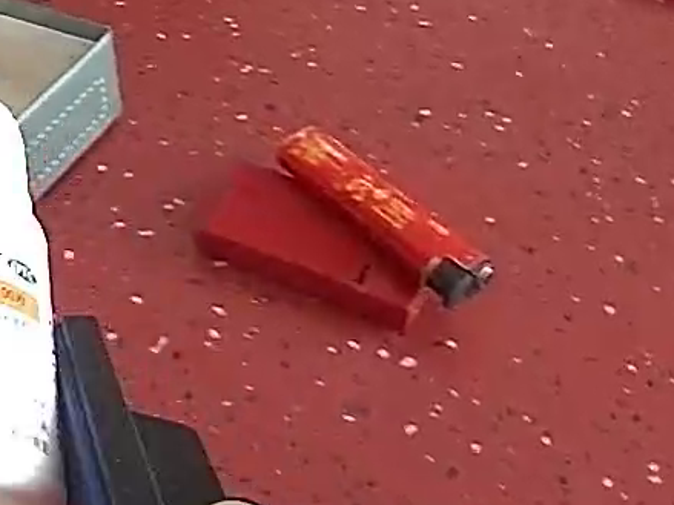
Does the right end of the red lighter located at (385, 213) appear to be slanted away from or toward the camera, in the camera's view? toward
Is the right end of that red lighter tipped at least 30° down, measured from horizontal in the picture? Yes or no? yes
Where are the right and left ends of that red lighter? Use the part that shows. (480, 293) and (288, 134)
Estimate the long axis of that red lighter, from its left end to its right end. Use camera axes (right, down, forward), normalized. [0.66, 0.58, -0.47]
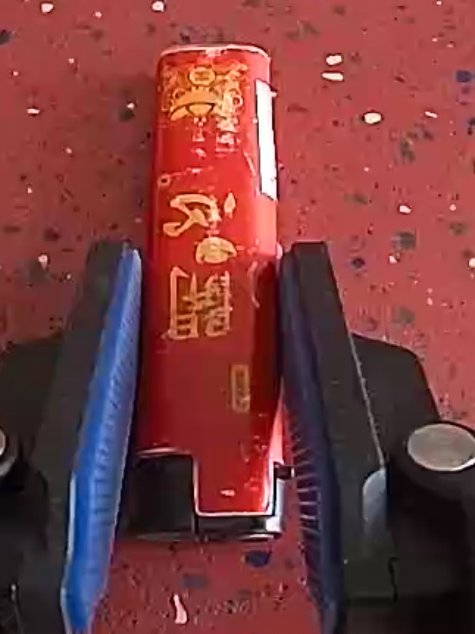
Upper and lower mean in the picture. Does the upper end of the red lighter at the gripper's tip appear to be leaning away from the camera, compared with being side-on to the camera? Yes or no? yes
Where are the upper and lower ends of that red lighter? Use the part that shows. (218, 45) and (202, 538)
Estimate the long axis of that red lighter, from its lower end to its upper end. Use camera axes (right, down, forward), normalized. [0.01, -0.91, 0.41]
